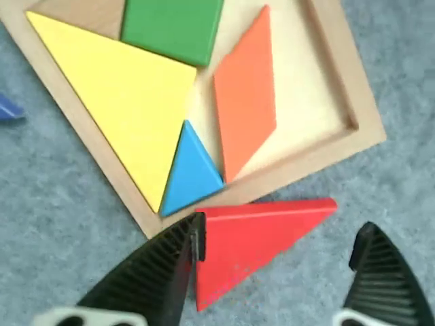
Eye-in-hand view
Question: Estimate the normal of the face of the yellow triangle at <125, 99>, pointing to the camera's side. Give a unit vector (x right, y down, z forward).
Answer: (-0.02, 0.31, -0.95)

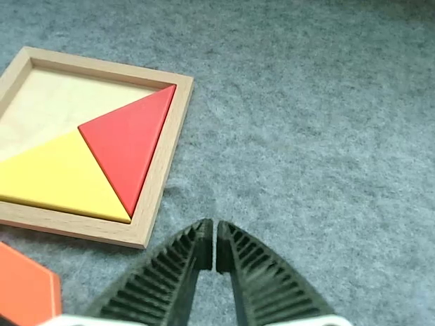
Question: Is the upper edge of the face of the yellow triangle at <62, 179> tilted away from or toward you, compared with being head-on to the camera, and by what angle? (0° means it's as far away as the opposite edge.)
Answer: 30 deg away

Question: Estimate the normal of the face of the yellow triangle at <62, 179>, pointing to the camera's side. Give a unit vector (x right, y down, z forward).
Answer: (0.05, -0.51, -0.86)

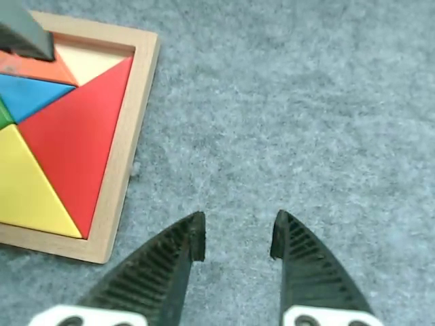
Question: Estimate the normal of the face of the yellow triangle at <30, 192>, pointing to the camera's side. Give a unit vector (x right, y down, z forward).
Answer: (-0.02, -0.12, -0.99)

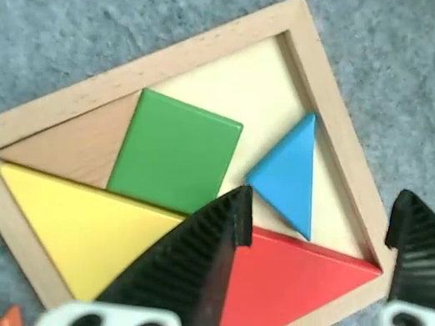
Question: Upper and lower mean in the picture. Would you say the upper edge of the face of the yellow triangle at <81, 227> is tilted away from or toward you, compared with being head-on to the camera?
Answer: toward

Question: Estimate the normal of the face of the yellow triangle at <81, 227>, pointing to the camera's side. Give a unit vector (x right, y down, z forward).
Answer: (0.05, 0.20, -0.98)

